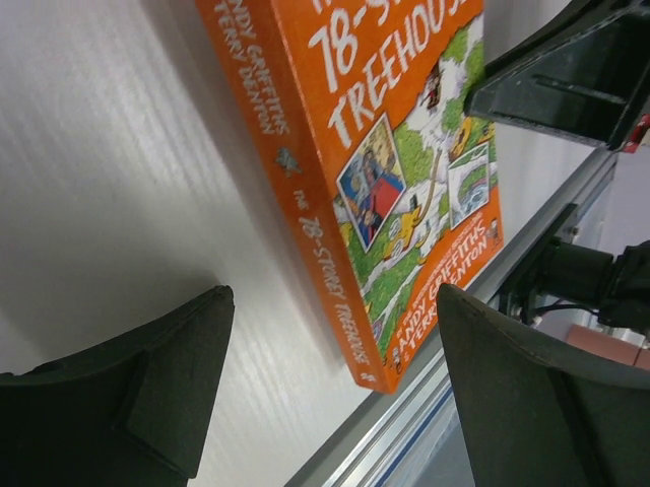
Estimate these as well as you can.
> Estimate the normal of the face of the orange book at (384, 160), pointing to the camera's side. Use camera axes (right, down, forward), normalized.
(0.74, 0.23, -0.62)
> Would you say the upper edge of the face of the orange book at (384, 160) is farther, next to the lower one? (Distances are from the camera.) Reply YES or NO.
NO
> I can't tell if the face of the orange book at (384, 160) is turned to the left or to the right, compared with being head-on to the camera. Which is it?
to the right
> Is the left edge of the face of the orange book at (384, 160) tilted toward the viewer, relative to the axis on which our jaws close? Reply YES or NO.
YES
